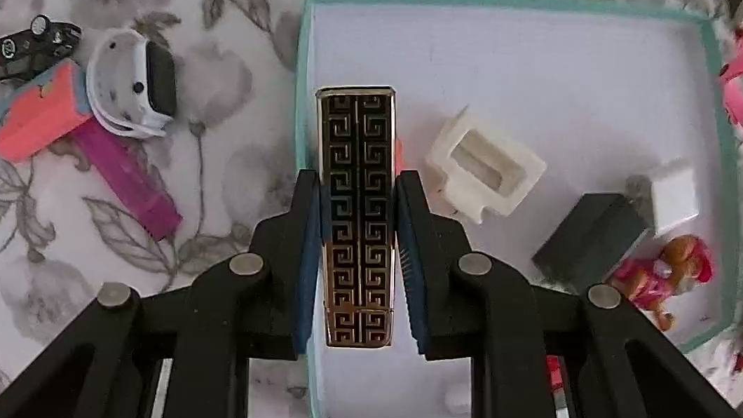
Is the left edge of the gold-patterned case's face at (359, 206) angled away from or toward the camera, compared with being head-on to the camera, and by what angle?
Away from the camera by 1 degree
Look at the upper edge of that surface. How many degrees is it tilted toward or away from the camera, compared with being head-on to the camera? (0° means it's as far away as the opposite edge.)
Toward the camera by 17 degrees
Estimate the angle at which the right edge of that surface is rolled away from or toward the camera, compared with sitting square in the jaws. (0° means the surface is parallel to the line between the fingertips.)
Toward the camera by 3 degrees
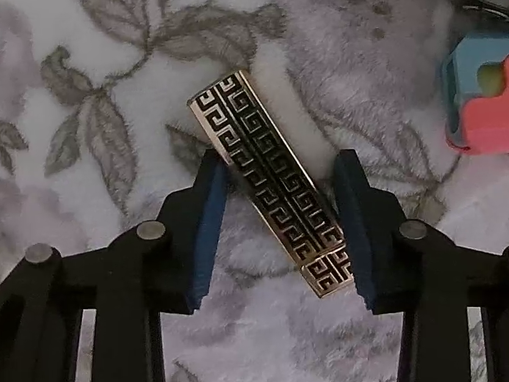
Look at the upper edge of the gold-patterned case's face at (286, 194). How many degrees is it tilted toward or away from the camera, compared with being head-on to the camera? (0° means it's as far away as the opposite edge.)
Toward the camera by 15 degrees
